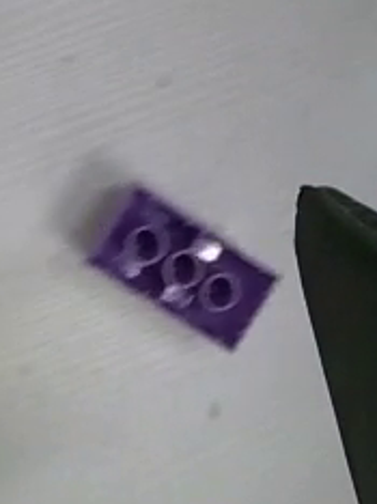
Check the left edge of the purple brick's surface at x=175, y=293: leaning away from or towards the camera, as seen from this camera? towards the camera
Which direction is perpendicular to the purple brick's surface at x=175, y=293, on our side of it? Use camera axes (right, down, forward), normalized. [0.35, 0.25, -0.90]
